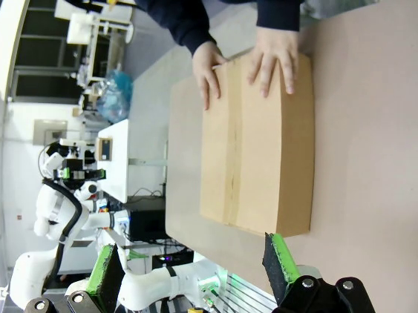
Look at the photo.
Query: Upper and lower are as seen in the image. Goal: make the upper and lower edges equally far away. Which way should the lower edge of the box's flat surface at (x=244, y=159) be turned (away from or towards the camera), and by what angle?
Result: turn it away from the camera by 5°
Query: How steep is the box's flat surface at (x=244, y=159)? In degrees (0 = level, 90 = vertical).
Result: 1°
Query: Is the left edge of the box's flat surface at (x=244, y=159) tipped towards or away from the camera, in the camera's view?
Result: away
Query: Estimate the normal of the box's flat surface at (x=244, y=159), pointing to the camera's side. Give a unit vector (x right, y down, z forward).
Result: [-0.83, -0.06, -0.55]
